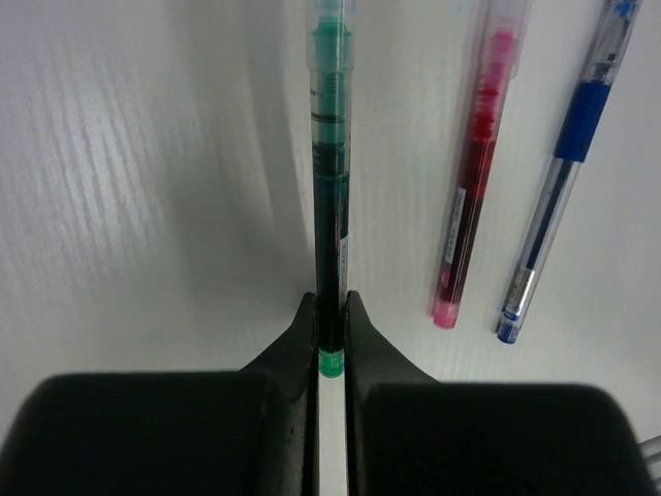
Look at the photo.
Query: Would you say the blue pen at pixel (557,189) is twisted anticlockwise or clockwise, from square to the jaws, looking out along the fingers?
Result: Clockwise
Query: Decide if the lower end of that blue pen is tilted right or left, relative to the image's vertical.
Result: Left
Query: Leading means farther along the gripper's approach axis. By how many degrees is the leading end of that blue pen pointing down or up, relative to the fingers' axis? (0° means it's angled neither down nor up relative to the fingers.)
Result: 58 degrees up
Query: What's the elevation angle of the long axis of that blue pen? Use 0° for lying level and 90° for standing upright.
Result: 1 degree
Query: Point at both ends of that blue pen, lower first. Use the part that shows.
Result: (504,342) and (625,0)
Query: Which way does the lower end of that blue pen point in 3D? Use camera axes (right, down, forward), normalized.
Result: [-0.17, 0.93, 0.31]
